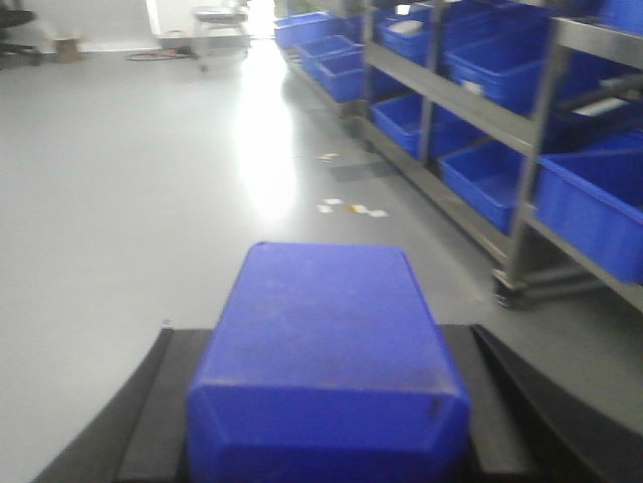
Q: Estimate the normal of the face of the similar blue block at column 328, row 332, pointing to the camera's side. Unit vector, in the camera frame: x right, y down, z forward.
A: x=0.01, y=-0.91, z=-0.42
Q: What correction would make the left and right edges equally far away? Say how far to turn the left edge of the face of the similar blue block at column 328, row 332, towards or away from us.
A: Turn it 1° away from us.
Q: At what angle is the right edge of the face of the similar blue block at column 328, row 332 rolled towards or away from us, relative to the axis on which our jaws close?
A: 1° towards us.
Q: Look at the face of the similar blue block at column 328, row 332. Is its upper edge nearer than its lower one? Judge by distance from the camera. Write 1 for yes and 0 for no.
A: 0
